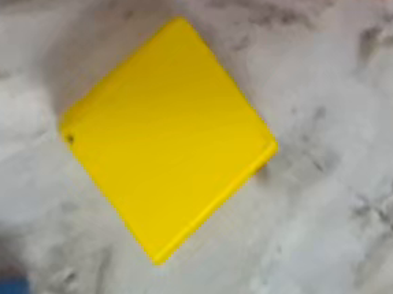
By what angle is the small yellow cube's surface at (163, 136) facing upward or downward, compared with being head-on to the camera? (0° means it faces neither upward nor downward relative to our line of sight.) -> down by 9 deg
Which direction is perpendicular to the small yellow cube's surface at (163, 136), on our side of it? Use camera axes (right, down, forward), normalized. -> [0.14, 0.16, -0.98]
